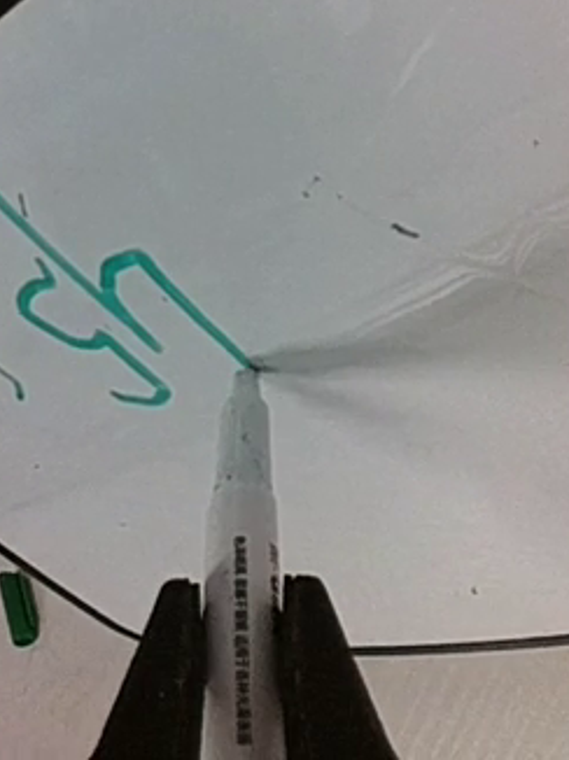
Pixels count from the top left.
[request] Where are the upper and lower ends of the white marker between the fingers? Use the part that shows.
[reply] (x=245, y=371) and (x=240, y=759)
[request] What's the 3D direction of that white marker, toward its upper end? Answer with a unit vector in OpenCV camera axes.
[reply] [-0.04, -0.44, 0.90]
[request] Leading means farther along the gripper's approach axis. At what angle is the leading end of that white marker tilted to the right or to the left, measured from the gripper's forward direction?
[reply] 0°.
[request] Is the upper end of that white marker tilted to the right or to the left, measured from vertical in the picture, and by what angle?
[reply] Right by 1°.
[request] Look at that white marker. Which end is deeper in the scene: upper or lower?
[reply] Upper.
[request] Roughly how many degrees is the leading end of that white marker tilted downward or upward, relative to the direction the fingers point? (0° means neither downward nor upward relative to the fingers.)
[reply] Down by 13°.
